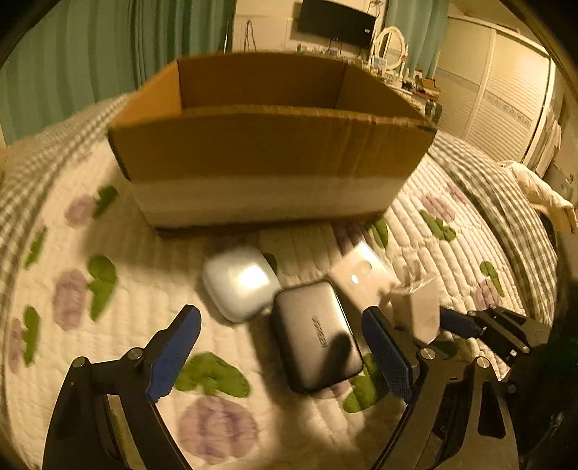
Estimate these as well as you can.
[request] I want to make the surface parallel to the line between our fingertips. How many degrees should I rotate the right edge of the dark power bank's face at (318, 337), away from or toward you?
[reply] Turn it 4° toward me.
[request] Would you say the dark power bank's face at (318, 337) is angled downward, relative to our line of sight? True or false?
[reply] False.
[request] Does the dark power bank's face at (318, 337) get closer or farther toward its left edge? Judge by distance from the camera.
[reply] Closer.
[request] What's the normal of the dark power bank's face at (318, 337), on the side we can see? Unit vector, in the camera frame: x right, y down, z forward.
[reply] (0.12, -0.60, -0.79)
